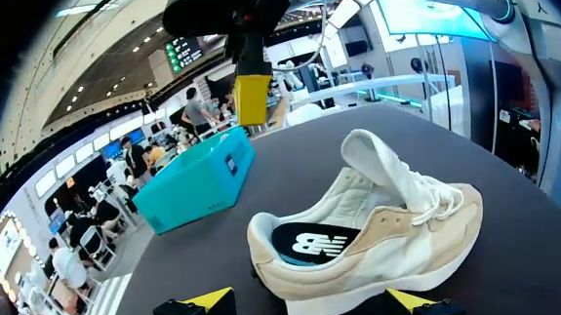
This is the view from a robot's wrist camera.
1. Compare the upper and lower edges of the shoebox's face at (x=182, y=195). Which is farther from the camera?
the lower edge
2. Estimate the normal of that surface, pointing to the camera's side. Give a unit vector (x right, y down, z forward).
x=-0.02, y=0.37, z=-0.93
